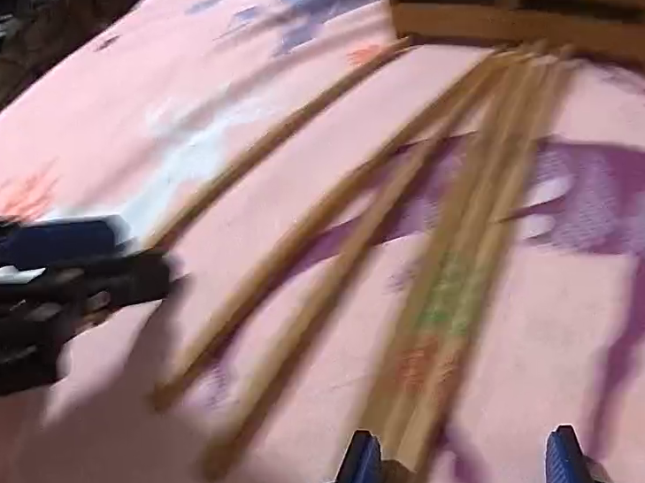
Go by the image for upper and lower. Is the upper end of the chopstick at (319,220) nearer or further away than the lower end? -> Further away.
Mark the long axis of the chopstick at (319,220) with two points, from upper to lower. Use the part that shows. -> (501,50) and (154,406)
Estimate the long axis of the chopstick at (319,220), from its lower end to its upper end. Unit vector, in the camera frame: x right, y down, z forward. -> [0.64, -0.67, 0.38]
